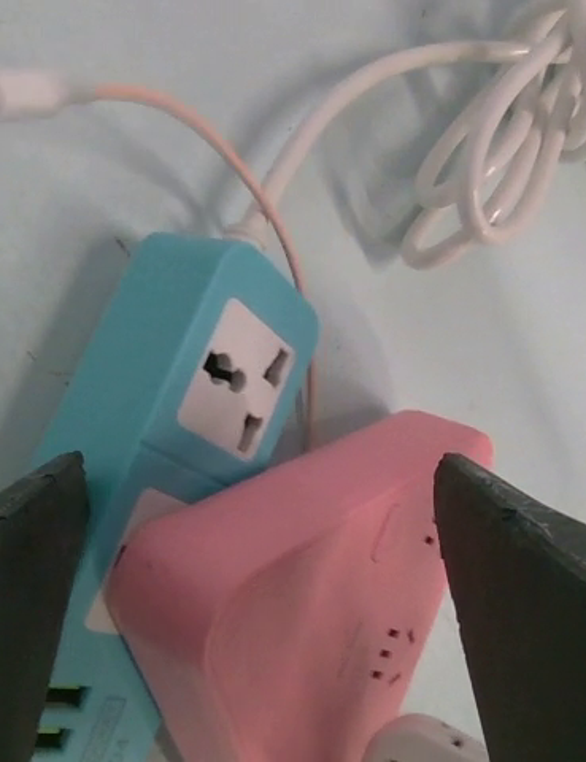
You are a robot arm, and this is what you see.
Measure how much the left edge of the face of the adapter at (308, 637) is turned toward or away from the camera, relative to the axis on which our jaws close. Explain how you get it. Normal (right, down, forward): x=0.74, y=0.18, z=-0.64
Line between the fingertips: x=1.00, y=-0.01, z=0.04
Result: Toward by 46°.
